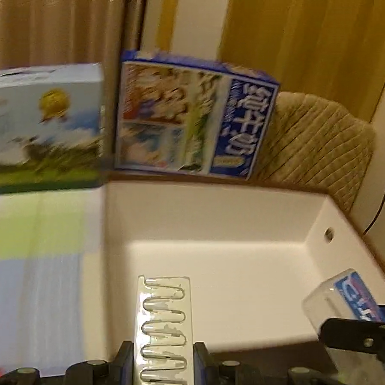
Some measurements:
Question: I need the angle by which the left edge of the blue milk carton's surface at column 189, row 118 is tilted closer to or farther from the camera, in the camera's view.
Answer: 7° closer to the camera

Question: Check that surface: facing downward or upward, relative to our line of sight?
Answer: downward

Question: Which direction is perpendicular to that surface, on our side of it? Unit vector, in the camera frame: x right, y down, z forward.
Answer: x=0.12, y=0.56, z=-0.82

